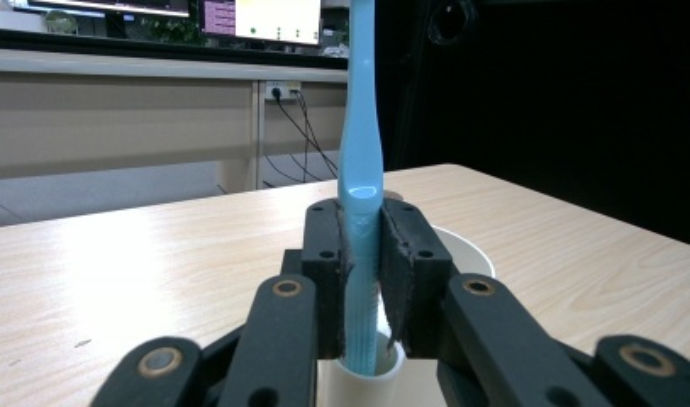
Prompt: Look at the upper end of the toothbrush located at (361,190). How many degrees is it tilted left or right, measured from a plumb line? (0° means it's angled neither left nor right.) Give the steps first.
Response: Ends: upper (361,0); lower (362,375)
Axis, lower to upper (right, down, forward): x=-0.01, y=-1.00, z=-0.09
Up: x=0.10, y=-0.92, z=-0.38
Result: Left by 8°

